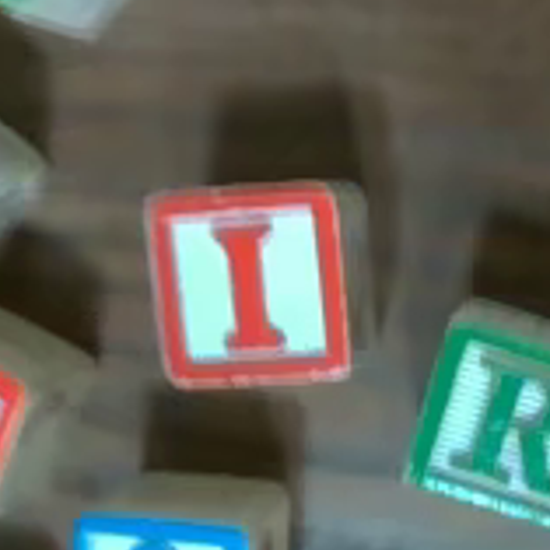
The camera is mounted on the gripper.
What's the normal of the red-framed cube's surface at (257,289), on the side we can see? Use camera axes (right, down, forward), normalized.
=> (-0.24, 0.09, -0.97)
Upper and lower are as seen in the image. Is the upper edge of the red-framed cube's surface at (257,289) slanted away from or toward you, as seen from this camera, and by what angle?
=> 6° toward
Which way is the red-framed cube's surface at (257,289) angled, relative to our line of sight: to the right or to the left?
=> left
